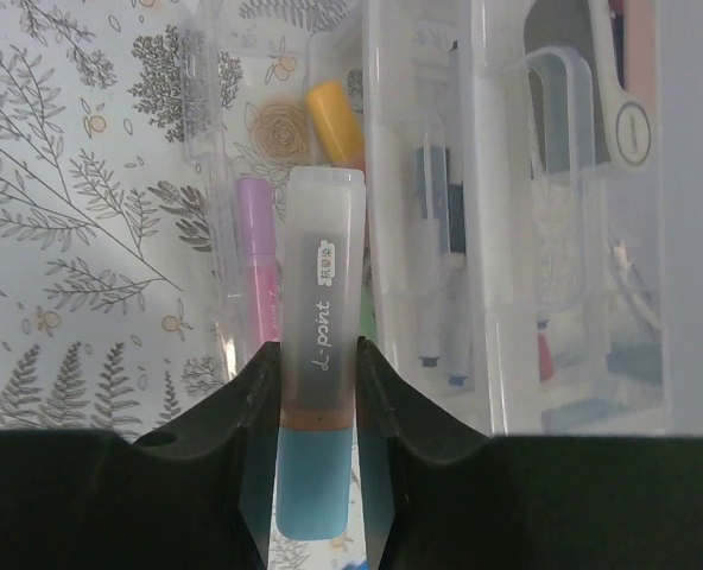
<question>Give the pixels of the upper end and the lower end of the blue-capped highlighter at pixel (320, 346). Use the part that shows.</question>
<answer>(324, 167) and (315, 540)</answer>
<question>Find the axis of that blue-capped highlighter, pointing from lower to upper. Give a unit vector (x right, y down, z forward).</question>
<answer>[0.03, -1.00, -0.09]</answer>
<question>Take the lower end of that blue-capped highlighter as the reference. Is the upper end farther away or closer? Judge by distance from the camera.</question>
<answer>closer</answer>
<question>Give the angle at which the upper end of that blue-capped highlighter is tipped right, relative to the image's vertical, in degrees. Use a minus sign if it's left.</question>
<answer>1</answer>
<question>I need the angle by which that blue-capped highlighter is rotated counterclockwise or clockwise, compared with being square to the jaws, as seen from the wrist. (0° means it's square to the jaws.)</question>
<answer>clockwise by 2°</answer>
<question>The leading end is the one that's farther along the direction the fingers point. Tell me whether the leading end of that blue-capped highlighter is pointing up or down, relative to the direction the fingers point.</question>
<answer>up</answer>
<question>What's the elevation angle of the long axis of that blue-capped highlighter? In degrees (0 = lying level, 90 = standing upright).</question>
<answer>4°</answer>
